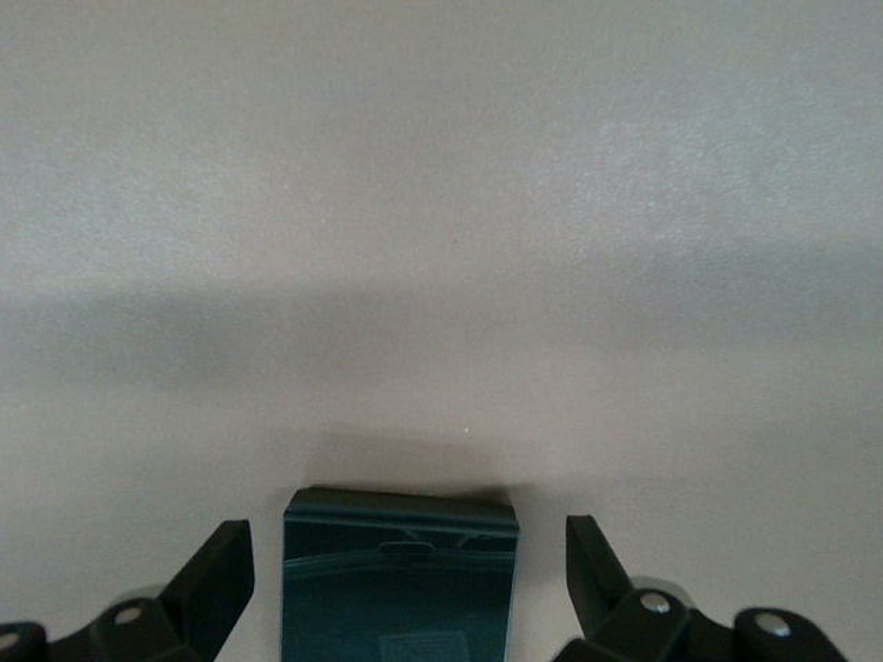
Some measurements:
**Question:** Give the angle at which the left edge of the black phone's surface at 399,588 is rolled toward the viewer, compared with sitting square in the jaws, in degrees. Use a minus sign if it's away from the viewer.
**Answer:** 0

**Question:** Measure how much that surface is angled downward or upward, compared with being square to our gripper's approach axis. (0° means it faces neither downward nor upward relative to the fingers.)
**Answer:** 2 degrees downward

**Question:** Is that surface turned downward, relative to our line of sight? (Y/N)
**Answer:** Y

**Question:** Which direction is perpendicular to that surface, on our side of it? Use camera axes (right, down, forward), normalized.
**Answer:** (0.00, 0.15, -0.99)

